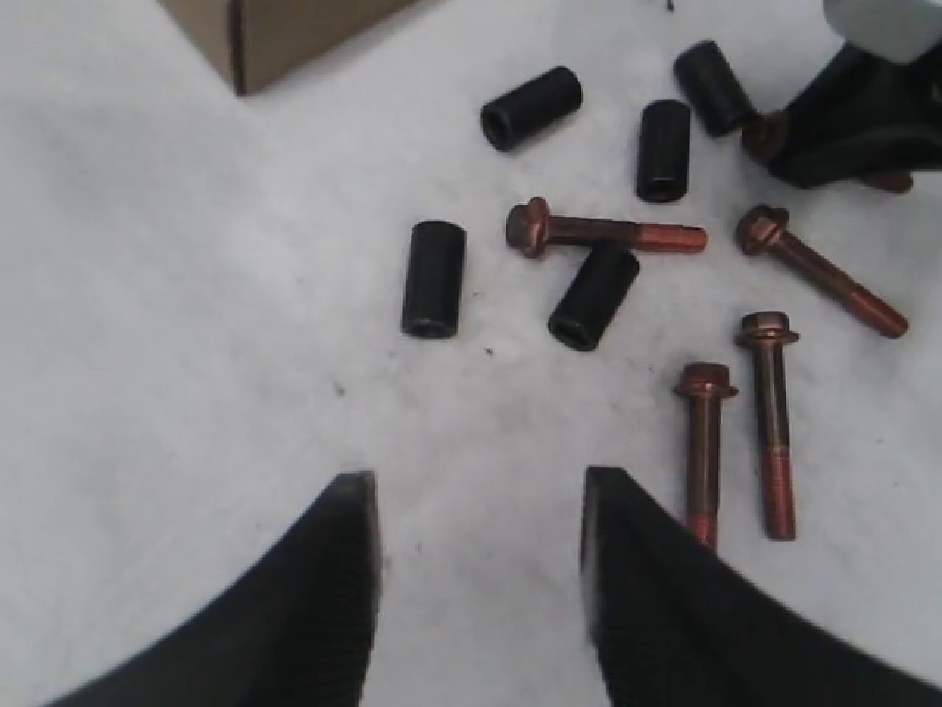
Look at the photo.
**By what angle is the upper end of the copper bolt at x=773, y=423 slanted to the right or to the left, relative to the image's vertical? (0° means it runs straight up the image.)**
To the left by 4°

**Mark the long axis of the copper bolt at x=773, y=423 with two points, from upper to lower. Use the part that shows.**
x=765, y=312 and x=782, y=540

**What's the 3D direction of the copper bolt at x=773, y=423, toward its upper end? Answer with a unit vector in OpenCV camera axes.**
[-0.01, -0.99, 0.12]

